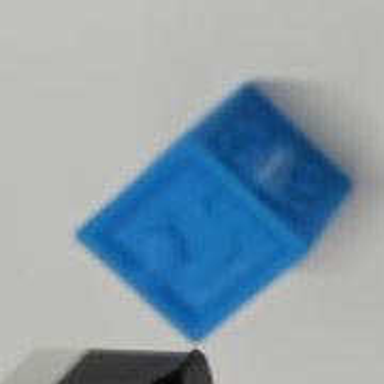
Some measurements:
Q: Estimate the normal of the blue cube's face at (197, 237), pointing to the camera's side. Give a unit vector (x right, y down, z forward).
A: (-0.40, 0.40, -0.83)
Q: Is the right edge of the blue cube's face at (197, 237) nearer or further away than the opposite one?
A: Nearer.
